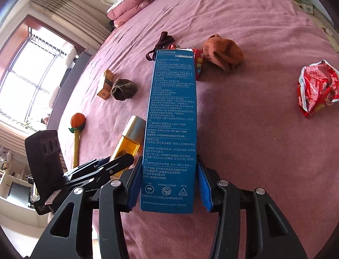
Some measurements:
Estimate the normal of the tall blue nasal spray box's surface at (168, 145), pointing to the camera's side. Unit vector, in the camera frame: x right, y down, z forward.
(-0.07, -0.26, -0.96)

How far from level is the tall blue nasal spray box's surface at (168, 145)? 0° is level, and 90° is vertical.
31°

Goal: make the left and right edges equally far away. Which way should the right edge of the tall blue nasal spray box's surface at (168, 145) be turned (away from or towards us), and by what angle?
Turn it away from us by 4°

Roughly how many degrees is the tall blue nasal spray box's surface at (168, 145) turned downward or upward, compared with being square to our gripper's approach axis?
Up by 32°

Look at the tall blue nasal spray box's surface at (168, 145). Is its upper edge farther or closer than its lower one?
Farther

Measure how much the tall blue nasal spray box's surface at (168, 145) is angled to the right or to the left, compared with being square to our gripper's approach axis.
Left by 5°

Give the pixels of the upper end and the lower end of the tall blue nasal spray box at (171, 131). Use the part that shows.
(174, 48) and (167, 213)

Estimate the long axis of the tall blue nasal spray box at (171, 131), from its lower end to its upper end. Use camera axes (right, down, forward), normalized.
(0.05, -0.97, 0.26)

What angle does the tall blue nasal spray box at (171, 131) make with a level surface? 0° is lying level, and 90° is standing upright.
5°

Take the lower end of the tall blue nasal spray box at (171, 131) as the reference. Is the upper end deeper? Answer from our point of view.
Yes

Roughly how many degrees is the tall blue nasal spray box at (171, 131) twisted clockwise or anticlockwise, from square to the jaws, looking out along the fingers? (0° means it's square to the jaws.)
Clockwise by 3°

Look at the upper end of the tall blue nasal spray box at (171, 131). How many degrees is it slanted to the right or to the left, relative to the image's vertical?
Right by 3°

